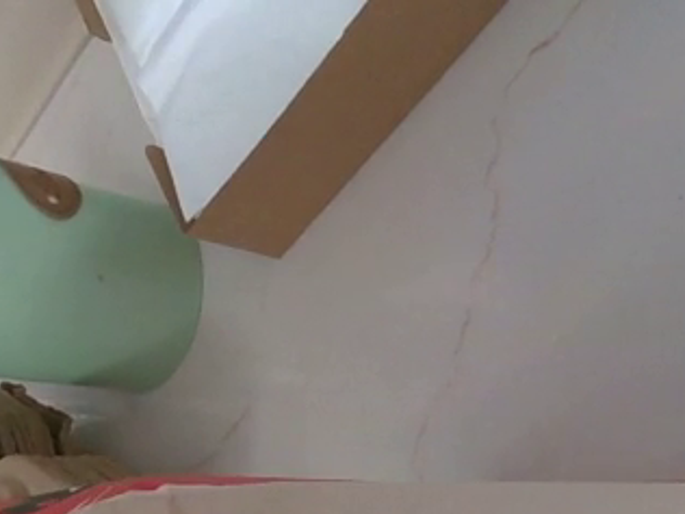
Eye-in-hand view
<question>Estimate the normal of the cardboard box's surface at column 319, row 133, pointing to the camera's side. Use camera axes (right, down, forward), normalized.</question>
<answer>x=0.38, y=0.73, z=-0.56</answer>
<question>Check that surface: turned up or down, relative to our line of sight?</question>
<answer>Down</answer>
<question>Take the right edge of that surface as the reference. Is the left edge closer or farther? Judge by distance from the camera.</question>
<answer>Closer</answer>
